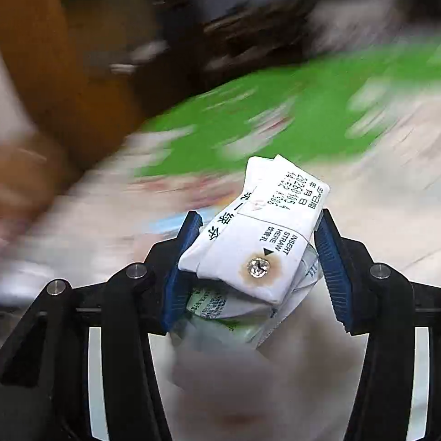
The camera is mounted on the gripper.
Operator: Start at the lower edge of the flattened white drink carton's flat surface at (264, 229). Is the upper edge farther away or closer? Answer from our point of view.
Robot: farther away
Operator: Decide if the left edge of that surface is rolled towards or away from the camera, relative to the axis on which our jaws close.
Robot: towards
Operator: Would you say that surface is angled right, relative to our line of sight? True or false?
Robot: true
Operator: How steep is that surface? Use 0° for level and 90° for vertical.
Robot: 35 degrees
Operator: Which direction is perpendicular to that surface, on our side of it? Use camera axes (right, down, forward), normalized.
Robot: (0.14, -0.52, -0.84)
